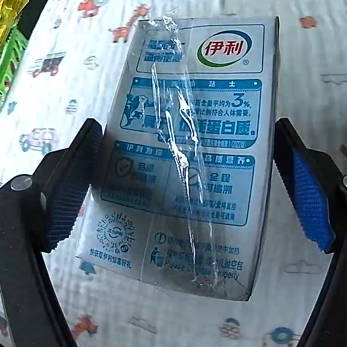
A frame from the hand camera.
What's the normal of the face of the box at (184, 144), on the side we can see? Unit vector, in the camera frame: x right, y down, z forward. [-0.29, -0.04, -0.95]
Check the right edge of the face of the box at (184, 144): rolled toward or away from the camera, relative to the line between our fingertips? Toward the camera.
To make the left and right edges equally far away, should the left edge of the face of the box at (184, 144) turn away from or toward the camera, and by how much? Turn it 15 degrees toward the camera.
